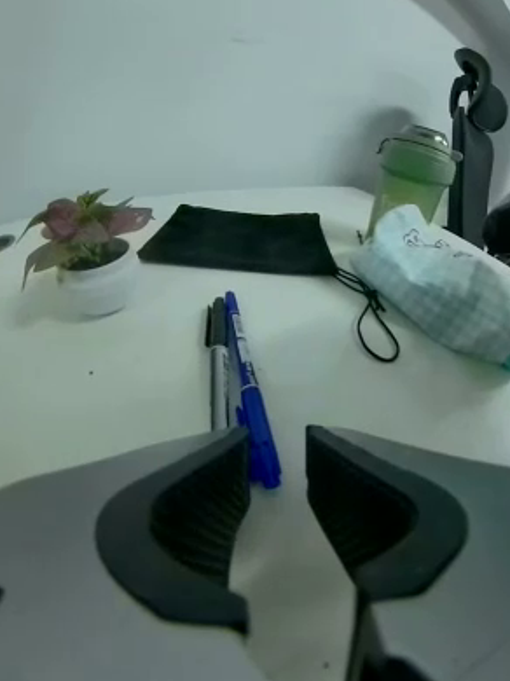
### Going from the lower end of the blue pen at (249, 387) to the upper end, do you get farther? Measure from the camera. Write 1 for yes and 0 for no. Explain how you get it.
Ends: upper (230, 291); lower (271, 488)
Axis, lower to upper (right, down, forward): x=-0.18, y=-0.72, z=0.67
Result: 1

